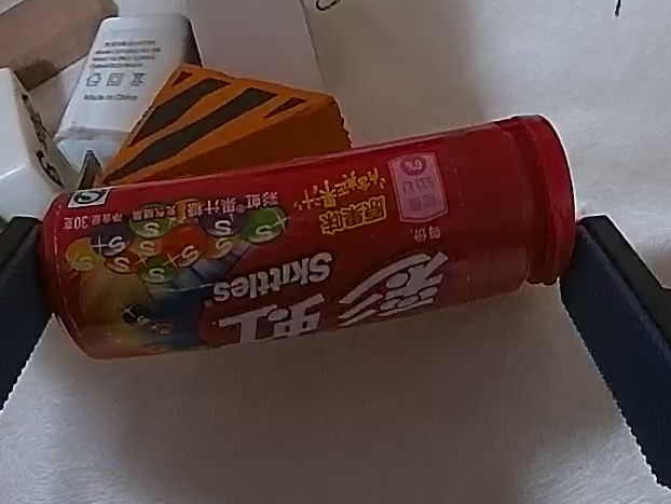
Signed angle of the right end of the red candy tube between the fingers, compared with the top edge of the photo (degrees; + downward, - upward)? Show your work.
Ends: right (x=573, y=190); left (x=44, y=282)
Result: -10
